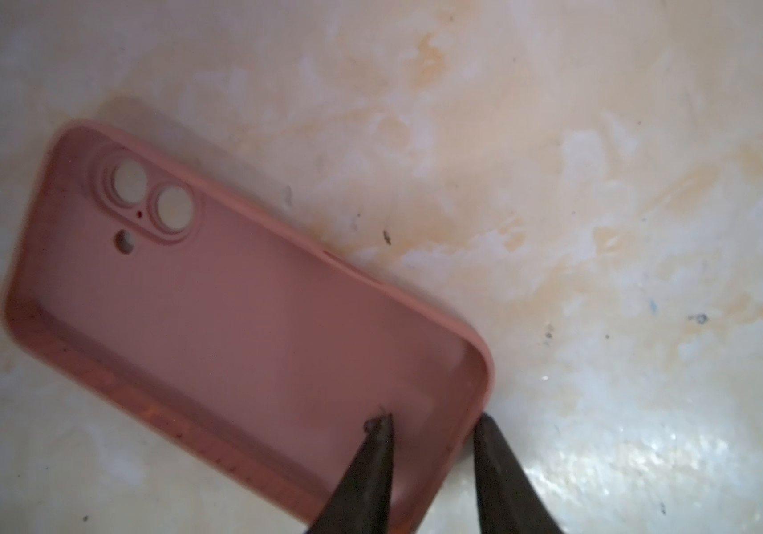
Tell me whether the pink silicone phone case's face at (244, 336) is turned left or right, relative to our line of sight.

Left

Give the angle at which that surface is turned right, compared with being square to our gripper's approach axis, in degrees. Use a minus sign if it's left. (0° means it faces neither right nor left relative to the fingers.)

-4

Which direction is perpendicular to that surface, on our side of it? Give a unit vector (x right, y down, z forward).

[-0.21, 0.05, -0.98]

